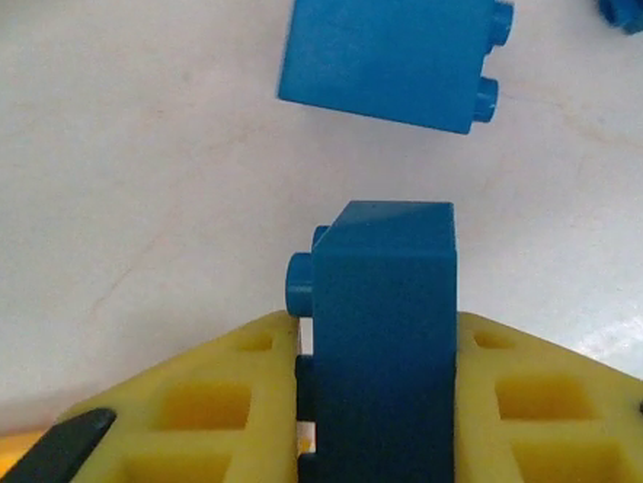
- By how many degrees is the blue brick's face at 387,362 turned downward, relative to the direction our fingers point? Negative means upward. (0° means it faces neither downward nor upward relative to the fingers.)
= -24
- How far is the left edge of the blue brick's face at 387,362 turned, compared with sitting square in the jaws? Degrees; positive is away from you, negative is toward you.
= 5
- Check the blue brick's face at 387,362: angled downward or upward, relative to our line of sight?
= down
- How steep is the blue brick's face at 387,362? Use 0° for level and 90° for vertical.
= 4 deg
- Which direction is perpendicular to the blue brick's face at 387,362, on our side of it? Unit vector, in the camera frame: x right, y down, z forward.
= (-0.18, 0.21, -0.96)
